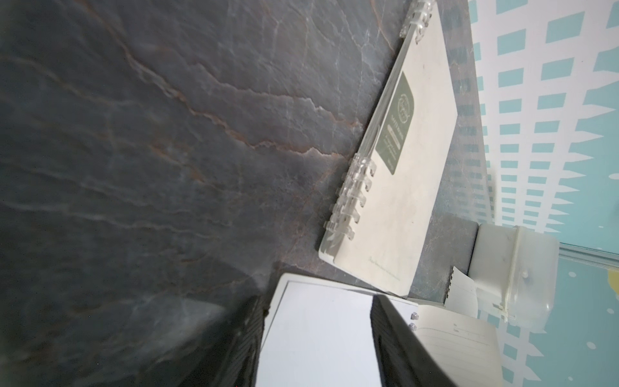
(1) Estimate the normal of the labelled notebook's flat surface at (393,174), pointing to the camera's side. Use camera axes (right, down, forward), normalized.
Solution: (0.71, 0.13, -0.69)
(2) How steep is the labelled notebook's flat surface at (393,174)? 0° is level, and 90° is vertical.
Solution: 2°
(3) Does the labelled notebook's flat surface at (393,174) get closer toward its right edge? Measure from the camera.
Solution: no
